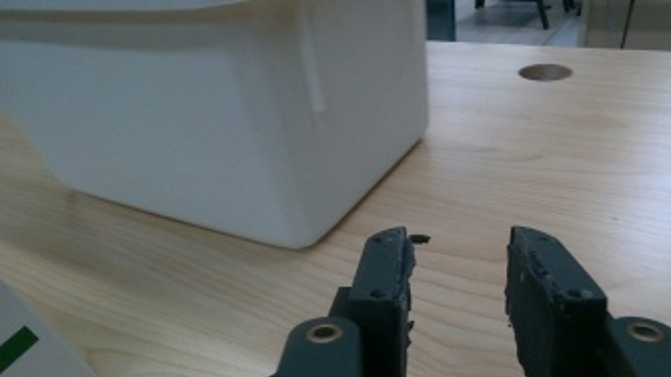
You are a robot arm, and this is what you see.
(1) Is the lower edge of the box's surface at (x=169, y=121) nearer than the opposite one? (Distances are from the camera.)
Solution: No
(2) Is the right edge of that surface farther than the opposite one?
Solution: No
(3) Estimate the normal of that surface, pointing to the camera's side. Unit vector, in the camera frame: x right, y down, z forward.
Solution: [-0.51, 0.58, -0.64]
